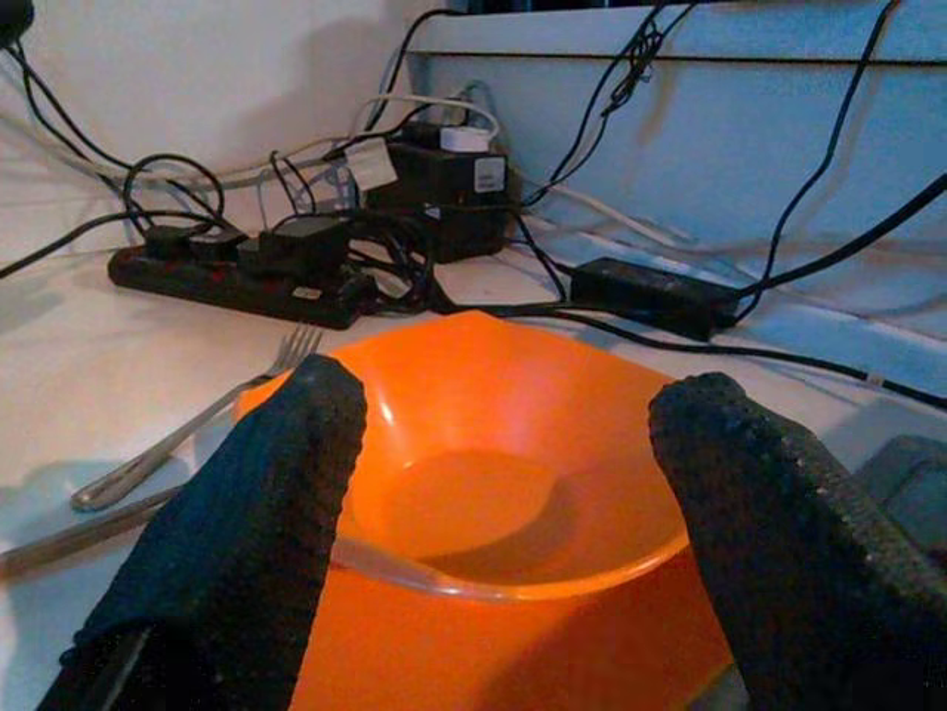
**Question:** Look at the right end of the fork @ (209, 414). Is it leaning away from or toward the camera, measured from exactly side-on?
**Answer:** away

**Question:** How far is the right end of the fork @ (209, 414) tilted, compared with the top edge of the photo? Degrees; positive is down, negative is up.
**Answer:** -37

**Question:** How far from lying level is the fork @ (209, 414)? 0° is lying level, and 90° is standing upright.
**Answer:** 1 degree

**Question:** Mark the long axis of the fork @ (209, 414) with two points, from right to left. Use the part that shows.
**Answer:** (320, 331) and (77, 513)

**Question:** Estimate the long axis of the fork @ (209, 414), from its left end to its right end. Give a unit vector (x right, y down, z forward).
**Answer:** (0.28, -0.41, 0.87)

